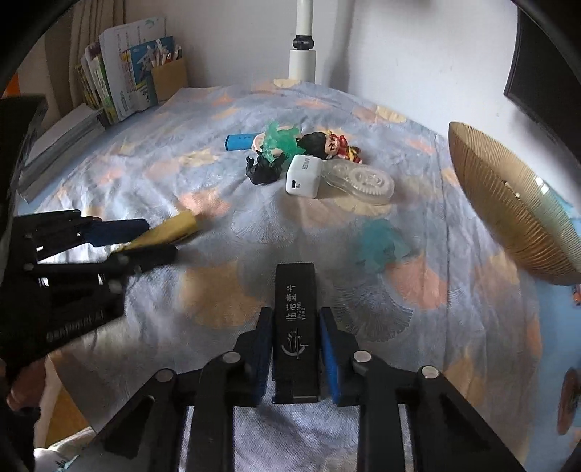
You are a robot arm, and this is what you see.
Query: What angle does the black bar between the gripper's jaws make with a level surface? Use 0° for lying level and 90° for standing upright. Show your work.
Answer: Ends: lower (298, 404); upper (296, 262)
Axis, upper to lower (right, down, forward): x=0.00, y=0.77, z=-0.63
Up: x=0.02, y=-0.64, z=-0.77
Result: 1 degree
